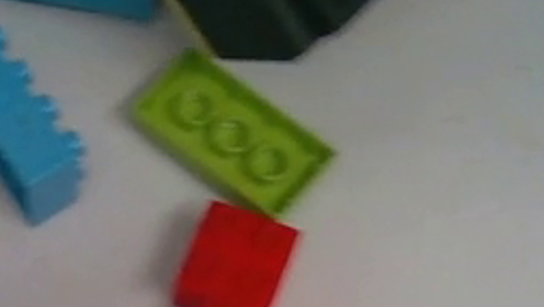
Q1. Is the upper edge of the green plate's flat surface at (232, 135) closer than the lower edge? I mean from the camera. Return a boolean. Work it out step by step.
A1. Normal (right, down, forward): x=0.24, y=-0.51, z=-0.83
Result: false

